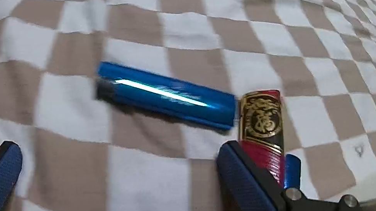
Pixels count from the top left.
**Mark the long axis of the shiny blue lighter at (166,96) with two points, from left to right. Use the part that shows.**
(96,77) and (236,114)

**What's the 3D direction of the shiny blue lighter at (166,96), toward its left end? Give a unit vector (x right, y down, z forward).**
(-0.95, -0.25, -0.17)

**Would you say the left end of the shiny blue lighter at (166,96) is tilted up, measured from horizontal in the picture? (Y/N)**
Y

